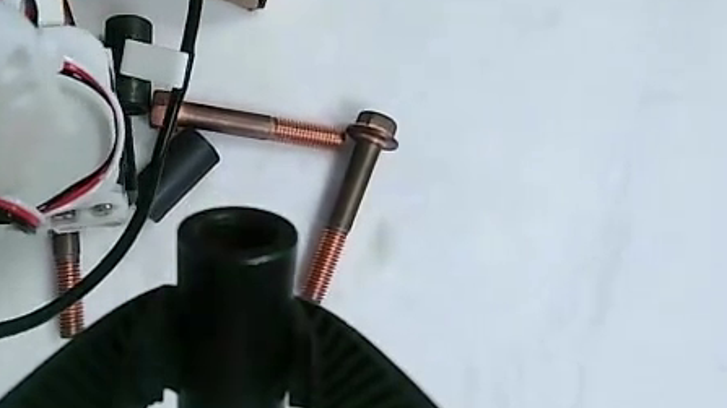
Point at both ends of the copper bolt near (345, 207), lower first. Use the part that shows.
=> (309, 300) and (381, 113)
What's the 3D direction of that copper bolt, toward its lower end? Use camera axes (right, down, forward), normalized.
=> (-0.35, 0.93, -0.12)
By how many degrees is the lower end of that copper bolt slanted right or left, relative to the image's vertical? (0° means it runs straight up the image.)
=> left by 21 deg
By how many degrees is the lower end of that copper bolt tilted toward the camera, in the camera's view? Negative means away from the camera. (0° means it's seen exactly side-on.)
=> 6
